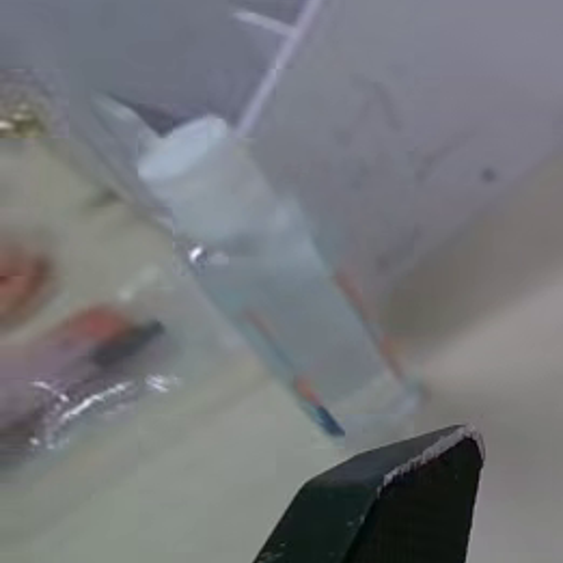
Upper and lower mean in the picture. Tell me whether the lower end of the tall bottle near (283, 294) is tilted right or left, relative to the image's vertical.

right

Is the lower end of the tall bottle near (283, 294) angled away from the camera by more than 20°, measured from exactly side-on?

yes

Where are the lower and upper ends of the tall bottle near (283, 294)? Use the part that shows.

(381, 441) and (173, 130)

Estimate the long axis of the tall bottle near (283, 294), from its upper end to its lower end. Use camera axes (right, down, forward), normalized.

[0.43, 0.72, 0.54]

